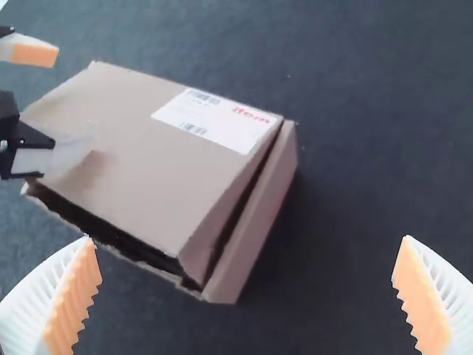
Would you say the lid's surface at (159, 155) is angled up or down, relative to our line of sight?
Up
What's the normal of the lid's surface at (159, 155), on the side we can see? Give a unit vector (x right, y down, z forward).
[-0.04, -0.62, -0.78]
